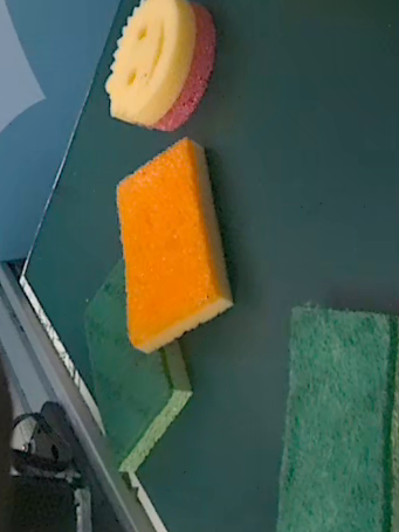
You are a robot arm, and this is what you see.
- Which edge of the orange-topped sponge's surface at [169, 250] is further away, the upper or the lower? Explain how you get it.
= Normal (right, down, forward): x=-0.67, y=-0.23, z=-0.70
Result: upper
